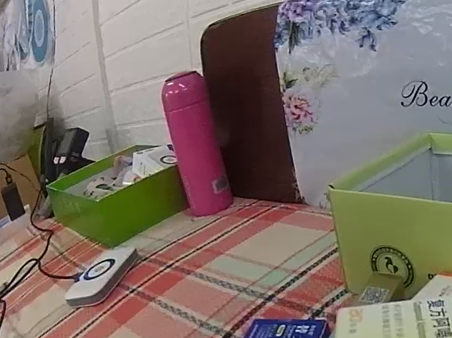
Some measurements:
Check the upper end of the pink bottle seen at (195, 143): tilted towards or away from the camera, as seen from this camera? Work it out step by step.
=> Ends: upper (179, 73); lower (214, 213)
Axis, lower to upper (right, down, forward): [-0.26, -0.93, -0.26]
Result: towards the camera
